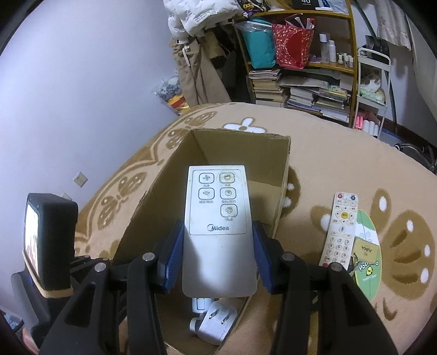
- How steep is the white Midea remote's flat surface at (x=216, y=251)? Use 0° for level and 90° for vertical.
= 17°
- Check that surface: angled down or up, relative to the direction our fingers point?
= up
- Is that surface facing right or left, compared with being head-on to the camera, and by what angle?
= left by 5°
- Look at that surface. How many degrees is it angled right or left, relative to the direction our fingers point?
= left by 6°
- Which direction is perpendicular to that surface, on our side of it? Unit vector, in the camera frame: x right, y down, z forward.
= [-0.07, -0.50, -0.87]
